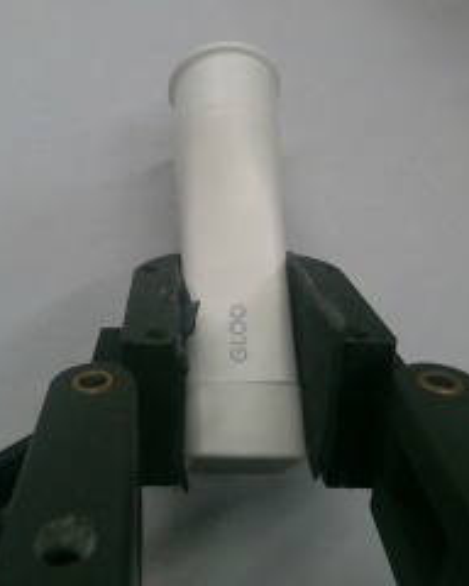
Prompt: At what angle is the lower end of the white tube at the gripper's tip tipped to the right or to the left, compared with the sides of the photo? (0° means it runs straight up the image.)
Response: 4 deg right

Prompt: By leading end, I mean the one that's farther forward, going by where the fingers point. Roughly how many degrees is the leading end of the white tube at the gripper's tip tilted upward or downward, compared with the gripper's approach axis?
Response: 52 deg up

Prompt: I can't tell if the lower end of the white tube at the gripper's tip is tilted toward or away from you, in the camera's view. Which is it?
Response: Toward

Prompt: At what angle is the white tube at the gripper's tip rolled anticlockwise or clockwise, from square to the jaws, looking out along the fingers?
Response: 2 deg anticlockwise

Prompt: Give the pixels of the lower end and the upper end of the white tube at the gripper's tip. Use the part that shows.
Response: (248, 470) and (218, 44)

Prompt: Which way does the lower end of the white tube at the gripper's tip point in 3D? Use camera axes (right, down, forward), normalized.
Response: [0.06, 0.94, -0.34]

